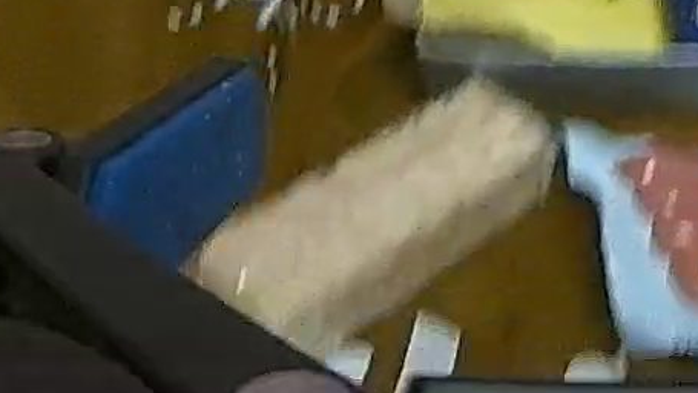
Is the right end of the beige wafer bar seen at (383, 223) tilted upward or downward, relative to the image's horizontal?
upward
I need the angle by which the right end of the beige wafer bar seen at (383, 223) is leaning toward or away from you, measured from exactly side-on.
40° away from me
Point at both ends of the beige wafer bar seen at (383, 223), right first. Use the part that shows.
(543, 116) and (223, 326)
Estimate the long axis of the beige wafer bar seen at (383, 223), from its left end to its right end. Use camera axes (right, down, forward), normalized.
[0.67, -0.42, 0.62]
